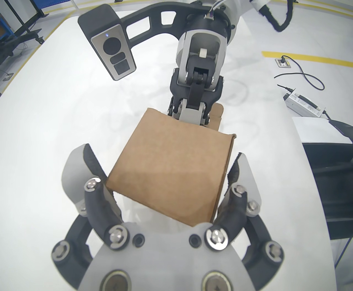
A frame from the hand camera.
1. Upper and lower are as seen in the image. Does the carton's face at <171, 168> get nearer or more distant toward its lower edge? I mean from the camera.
nearer
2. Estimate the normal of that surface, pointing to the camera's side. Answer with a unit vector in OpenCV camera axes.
x=0.03, y=-0.48, z=-0.88
